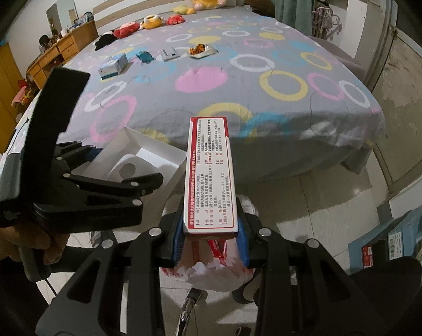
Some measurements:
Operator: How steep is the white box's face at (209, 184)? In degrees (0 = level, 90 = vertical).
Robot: 7 degrees
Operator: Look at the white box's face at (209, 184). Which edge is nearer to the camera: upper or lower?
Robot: lower
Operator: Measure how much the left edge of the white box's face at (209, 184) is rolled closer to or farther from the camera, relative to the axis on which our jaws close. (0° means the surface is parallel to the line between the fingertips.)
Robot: 1 degree closer
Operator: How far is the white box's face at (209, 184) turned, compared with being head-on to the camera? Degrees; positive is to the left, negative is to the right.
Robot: -1
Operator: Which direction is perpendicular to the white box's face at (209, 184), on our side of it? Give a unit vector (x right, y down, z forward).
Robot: [0.03, -0.53, -0.85]
